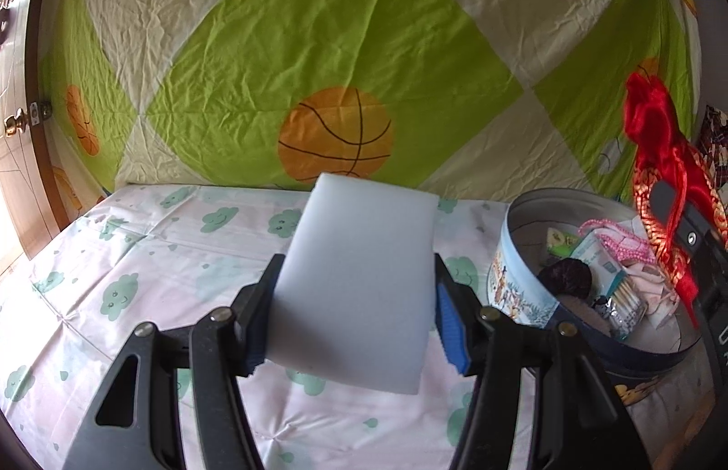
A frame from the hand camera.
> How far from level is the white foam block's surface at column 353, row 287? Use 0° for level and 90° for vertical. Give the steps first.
Normal (right, down, forward): x=0.07, y=-0.51, z=-0.86
Up: x=0.03, y=-0.82, z=-0.58
Result: 24 degrees.
